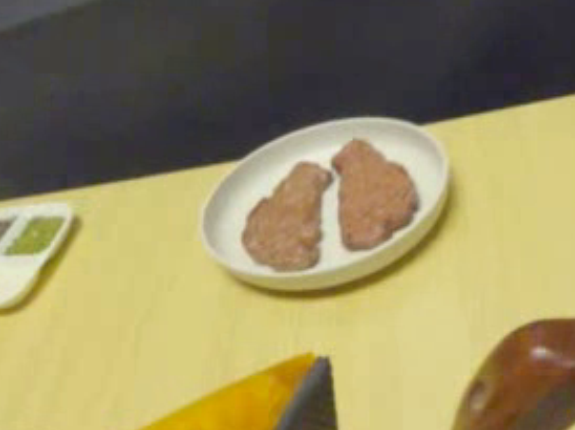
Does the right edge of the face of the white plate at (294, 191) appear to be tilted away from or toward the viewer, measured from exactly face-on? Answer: Toward the viewer.
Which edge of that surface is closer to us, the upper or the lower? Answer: The lower edge.
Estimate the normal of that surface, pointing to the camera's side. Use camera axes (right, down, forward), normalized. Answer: x=-0.36, y=-0.71, z=-0.60
